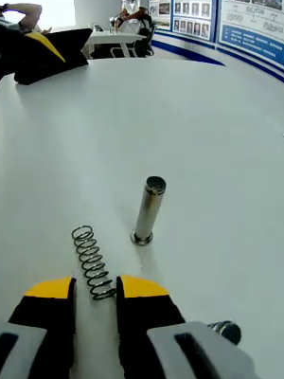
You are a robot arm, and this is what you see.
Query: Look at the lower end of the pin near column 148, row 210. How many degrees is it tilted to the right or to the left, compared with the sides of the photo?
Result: 15 degrees left
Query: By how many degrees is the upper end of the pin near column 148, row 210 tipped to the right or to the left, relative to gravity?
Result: 0 degrees
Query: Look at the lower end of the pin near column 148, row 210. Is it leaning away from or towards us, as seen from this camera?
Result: away
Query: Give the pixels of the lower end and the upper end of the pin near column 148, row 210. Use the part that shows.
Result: column 139, row 245 and column 157, row 176
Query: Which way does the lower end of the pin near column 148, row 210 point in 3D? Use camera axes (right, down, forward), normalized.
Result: (-0.12, 0.66, 0.74)
